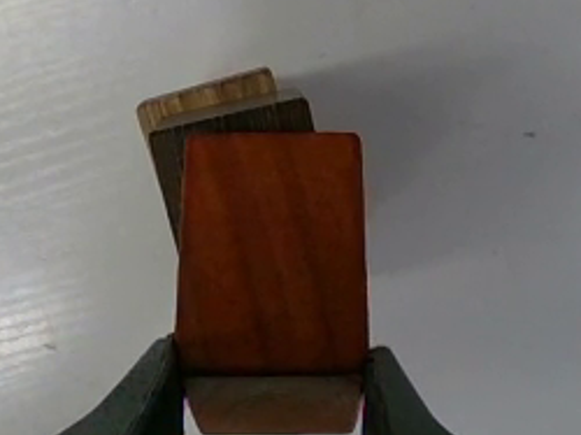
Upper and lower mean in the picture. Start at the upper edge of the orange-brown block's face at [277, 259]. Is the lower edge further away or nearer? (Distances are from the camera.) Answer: nearer
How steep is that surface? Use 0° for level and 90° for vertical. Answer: 34 degrees
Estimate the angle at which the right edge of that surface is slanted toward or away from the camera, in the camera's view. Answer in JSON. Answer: {"direction": "away", "degrees": 3}
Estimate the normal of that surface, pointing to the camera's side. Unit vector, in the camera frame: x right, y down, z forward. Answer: x=0.07, y=-0.38, z=-0.92
